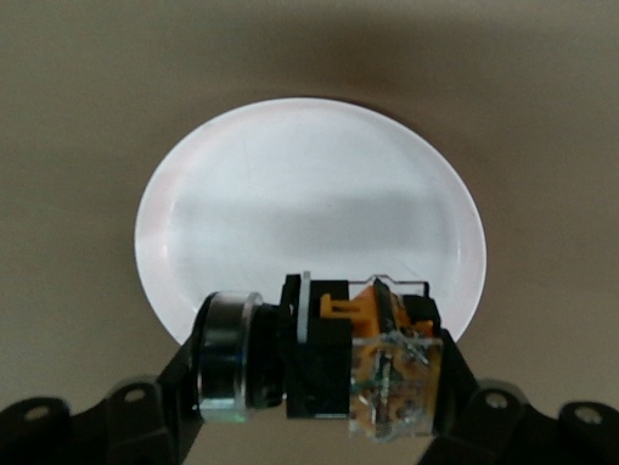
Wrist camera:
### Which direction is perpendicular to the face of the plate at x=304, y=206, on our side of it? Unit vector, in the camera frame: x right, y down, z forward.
x=-0.11, y=0.48, z=-0.87

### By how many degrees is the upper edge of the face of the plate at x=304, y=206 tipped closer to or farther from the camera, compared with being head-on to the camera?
closer by 26 degrees

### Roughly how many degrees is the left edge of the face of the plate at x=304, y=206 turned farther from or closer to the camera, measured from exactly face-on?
farther by 8 degrees

